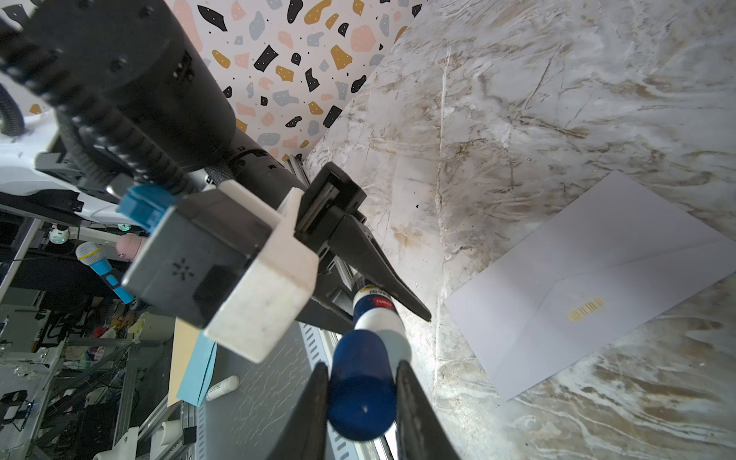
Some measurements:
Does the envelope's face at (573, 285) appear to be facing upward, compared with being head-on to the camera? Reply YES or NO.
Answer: YES
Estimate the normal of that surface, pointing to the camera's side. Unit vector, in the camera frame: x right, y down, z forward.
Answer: x=-0.59, y=-0.33, z=-0.74
